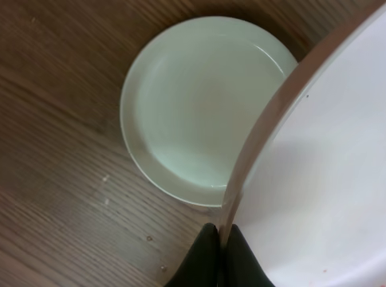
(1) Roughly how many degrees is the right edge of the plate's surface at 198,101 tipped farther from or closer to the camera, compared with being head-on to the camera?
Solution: 1 deg closer
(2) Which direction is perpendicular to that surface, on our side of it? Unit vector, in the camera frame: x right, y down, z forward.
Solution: [-0.04, 0.24, -0.97]
